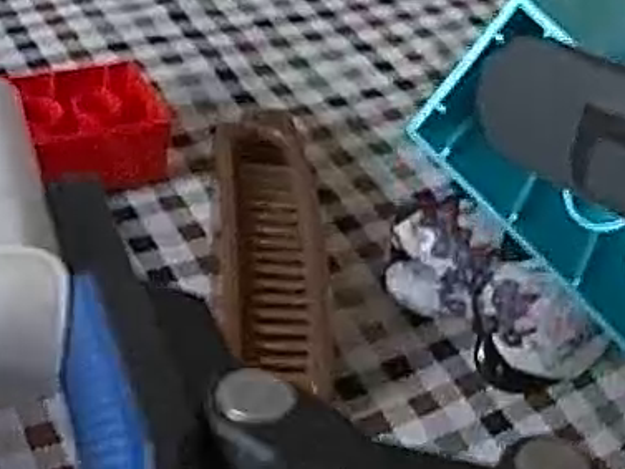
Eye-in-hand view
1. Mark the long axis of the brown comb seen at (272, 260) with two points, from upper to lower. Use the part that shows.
(253, 114) and (286, 406)
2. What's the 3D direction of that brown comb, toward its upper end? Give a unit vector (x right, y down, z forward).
(-0.13, -0.65, 0.75)
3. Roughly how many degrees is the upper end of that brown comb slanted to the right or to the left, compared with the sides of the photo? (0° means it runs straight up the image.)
6° to the left
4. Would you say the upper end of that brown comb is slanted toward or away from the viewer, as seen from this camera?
Away from the viewer
